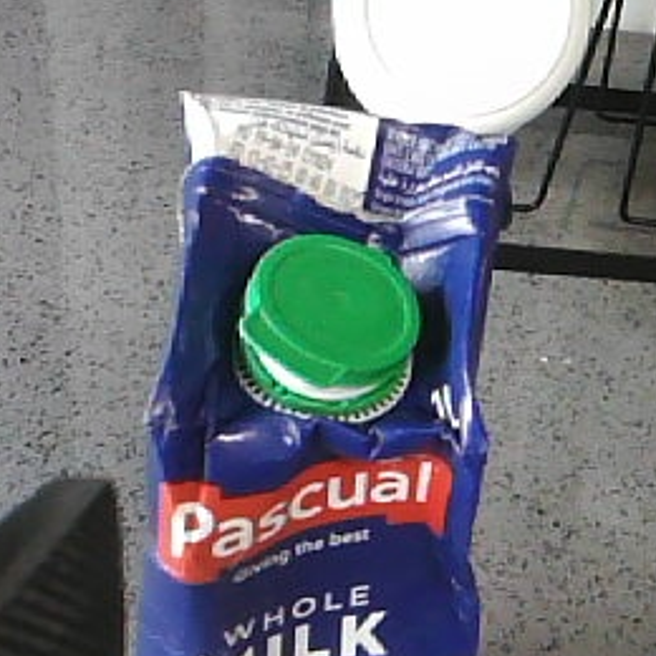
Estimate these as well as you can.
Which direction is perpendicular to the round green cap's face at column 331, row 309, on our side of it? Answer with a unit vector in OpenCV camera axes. (0.30, -0.60, -0.74)
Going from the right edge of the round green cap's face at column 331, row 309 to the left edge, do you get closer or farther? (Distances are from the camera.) closer
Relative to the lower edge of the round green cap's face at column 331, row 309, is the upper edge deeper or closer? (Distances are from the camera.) deeper
